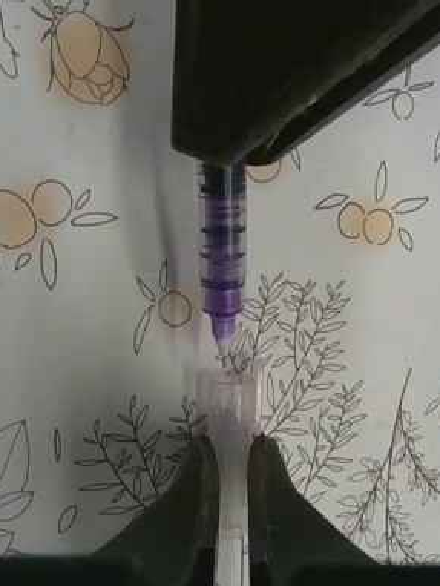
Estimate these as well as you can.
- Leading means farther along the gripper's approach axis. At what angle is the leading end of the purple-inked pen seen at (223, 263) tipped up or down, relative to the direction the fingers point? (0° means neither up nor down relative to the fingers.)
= 68 degrees up
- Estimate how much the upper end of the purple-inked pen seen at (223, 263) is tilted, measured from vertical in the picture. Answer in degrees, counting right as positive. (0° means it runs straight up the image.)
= 0
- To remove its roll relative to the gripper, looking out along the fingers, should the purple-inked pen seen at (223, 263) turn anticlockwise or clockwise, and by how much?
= Turn it 1 degree anticlockwise
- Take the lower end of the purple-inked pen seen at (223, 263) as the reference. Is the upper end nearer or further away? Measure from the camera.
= Nearer
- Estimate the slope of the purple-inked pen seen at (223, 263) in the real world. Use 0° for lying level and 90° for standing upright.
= 18 degrees
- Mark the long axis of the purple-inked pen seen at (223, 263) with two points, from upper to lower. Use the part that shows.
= (224, 163) and (223, 358)
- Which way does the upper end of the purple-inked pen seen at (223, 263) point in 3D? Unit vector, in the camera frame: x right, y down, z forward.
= x=0.01, y=-0.94, z=-0.35
